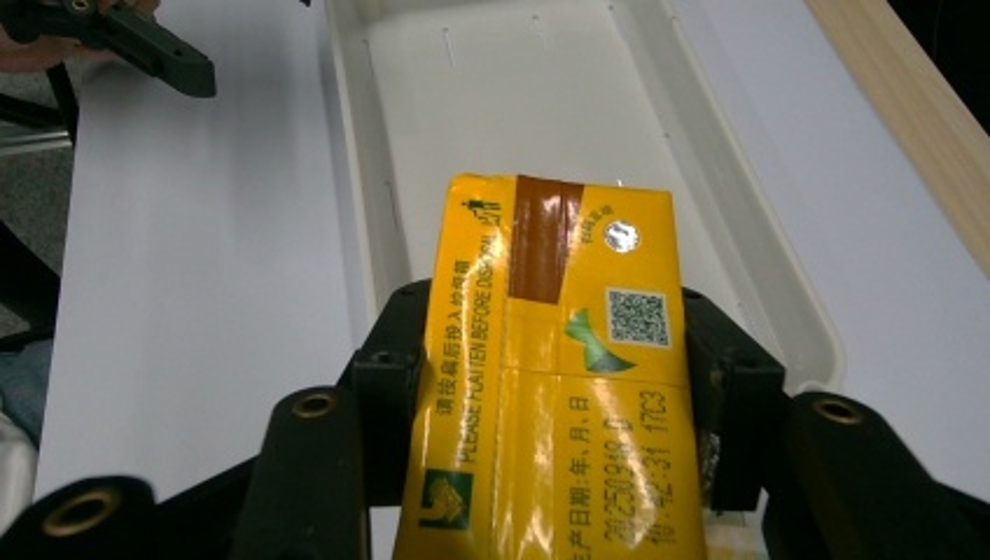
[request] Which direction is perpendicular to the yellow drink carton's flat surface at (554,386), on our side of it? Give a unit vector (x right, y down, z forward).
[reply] [0.01, -0.44, -0.90]
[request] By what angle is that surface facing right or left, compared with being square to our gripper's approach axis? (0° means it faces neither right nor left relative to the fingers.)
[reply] 0°.
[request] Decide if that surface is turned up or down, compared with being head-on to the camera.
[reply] Up.
